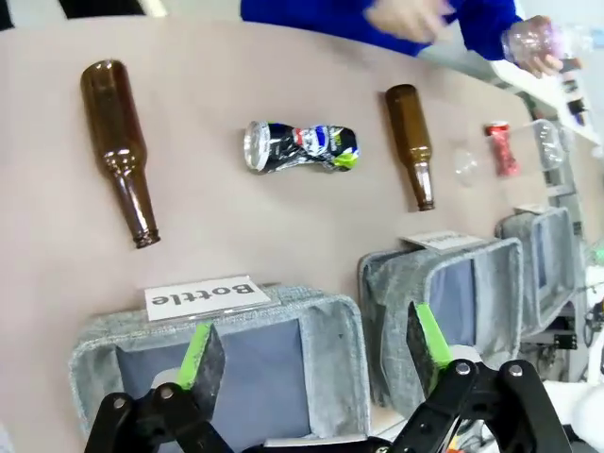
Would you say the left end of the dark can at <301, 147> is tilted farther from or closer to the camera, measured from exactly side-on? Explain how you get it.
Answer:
Ends: left <243, 148>; right <359, 148>
Axis, right to left (right, down, forward): x=-0.87, y=0.11, z=-0.48
Result: closer
